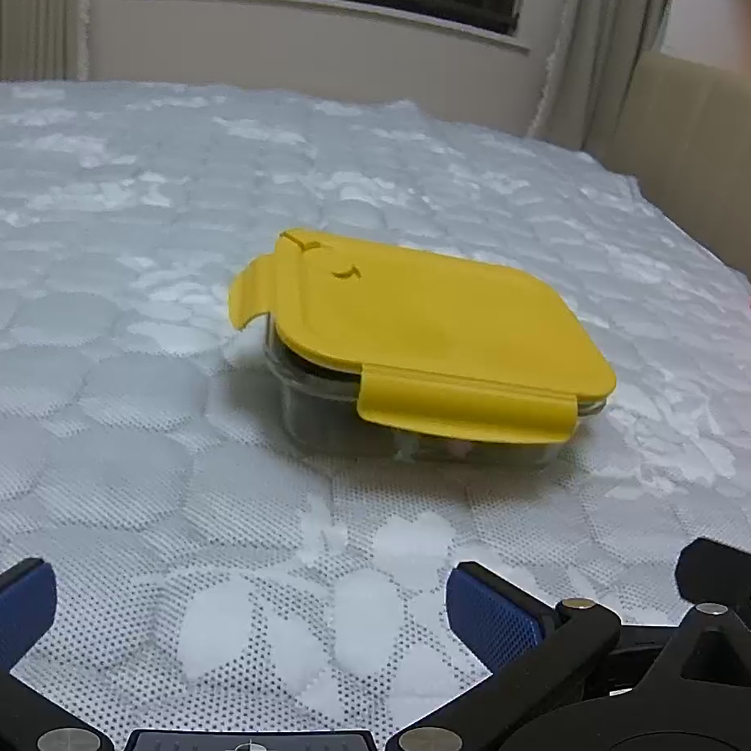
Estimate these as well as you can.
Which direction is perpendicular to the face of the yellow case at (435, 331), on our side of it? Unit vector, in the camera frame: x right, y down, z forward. (0.22, -0.81, -0.55)
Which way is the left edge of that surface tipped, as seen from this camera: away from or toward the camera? toward the camera
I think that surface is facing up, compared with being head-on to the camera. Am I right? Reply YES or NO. YES
